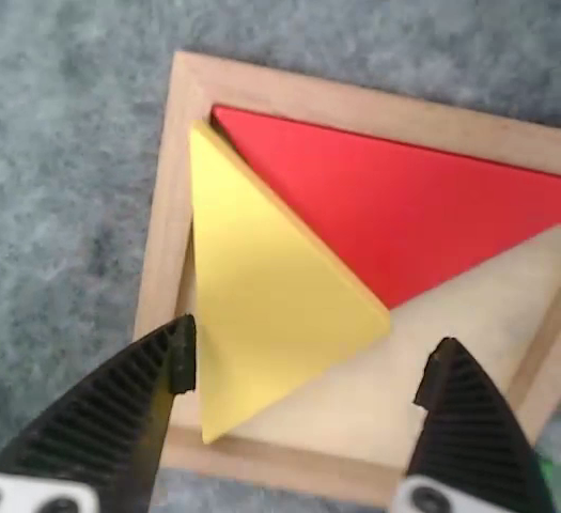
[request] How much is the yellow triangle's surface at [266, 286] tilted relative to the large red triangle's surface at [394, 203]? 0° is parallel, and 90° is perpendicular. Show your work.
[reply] Normal (right, down, forward): x=0.03, y=0.39, z=-0.92
Other normal: x=0.08, y=0.39, z=-0.91
Result: 3 deg
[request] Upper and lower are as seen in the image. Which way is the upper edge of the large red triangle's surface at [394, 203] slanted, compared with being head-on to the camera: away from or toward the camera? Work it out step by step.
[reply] Normal (right, down, forward): x=0.08, y=0.39, z=-0.91
Result: toward the camera
